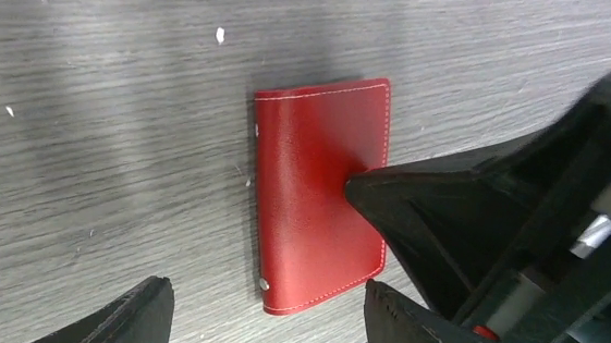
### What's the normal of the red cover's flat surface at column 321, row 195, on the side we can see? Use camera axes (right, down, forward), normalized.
x=0.56, y=0.20, z=-0.81

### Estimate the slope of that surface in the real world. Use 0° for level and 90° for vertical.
2°

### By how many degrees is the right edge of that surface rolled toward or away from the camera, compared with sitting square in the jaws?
30° away

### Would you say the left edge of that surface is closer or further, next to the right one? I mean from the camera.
closer

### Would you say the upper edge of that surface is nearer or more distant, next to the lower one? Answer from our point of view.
nearer

